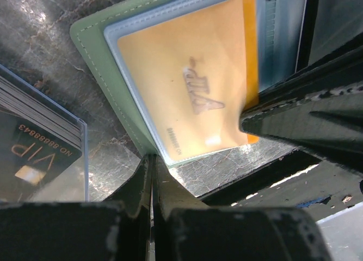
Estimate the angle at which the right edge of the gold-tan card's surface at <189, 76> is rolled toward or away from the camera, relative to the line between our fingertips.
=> 3° away
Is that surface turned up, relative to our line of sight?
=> no
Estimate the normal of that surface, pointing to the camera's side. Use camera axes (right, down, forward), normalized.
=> [0.14, 0.67, -0.73]
